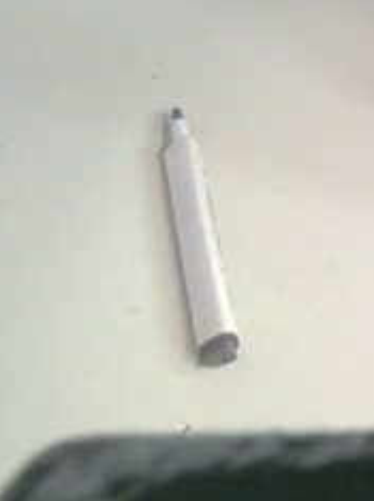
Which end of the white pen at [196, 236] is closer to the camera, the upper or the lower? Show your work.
Ends: lower [220, 364]; upper [172, 108]
Axis, upper to lower (right, down, forward): x=0.15, y=0.82, z=-0.55
Result: the lower end
